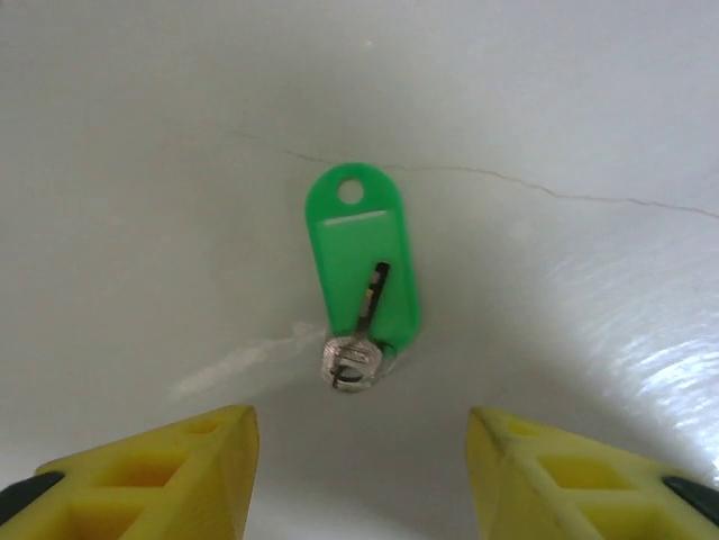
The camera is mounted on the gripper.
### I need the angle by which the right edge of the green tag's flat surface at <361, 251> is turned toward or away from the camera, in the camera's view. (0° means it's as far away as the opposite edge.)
Away from the camera by 1°

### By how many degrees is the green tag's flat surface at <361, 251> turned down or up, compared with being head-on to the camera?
Down by 18°

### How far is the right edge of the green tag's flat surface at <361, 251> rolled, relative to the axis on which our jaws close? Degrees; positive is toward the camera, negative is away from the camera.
-1

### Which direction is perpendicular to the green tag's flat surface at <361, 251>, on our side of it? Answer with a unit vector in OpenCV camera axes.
(0.01, 0.34, -0.94)

